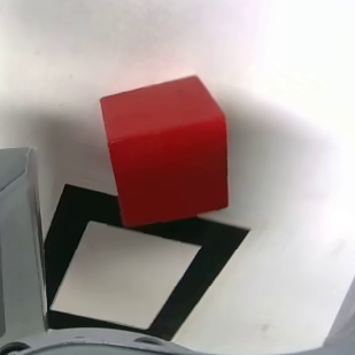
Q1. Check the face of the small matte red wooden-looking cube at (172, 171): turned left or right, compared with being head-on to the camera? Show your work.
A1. Normal (right, down, forward): (0.21, 0.55, -0.81)
Result: Right

